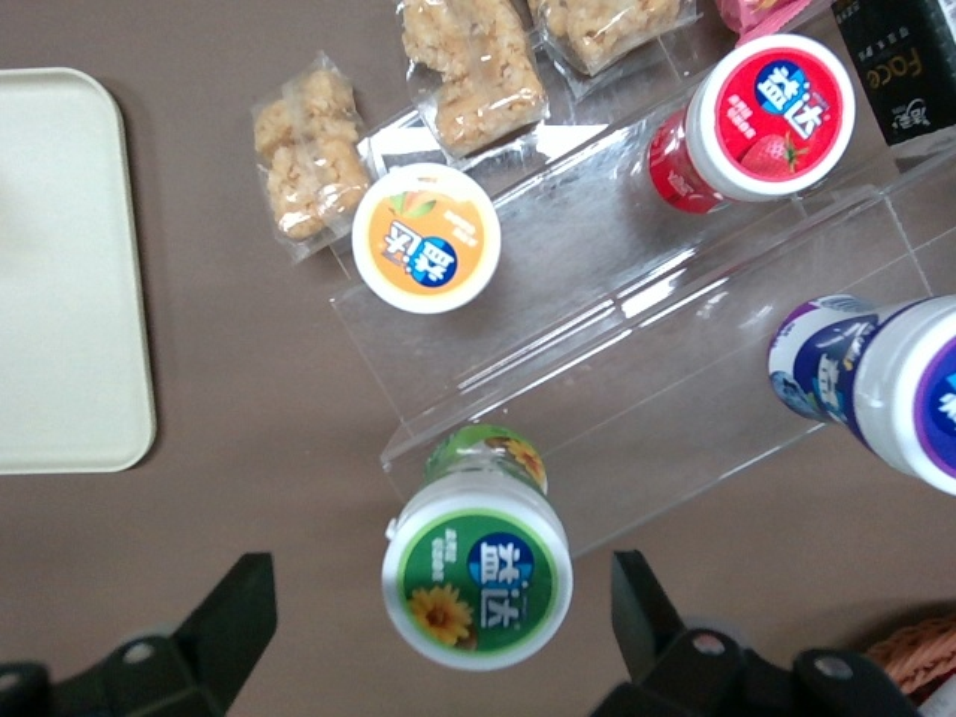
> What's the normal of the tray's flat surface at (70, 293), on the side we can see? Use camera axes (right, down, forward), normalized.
[-0.05, 0.12, -0.99]
